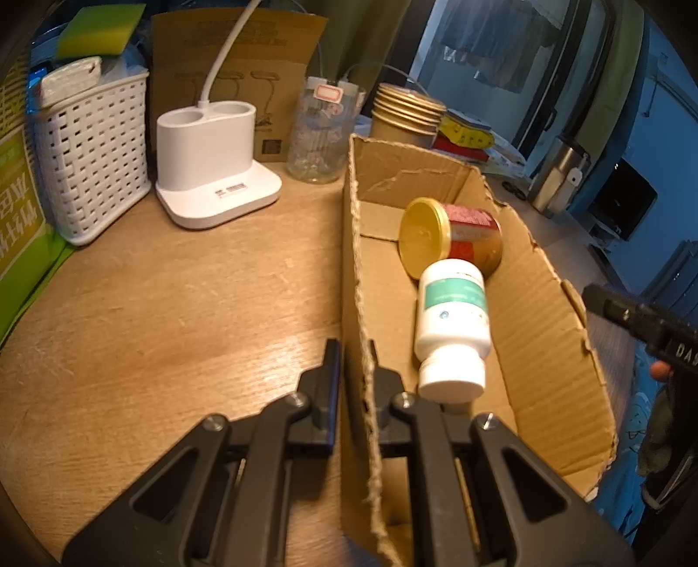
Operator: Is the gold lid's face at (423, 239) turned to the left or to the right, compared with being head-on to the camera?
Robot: to the left
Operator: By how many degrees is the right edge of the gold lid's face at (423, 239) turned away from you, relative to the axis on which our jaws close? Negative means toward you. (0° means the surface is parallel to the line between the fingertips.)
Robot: -70
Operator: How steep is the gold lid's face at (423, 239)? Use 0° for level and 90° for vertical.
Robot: 90°
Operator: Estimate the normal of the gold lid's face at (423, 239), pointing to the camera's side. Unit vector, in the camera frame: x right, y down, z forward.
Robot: (-0.94, 0.06, -0.35)
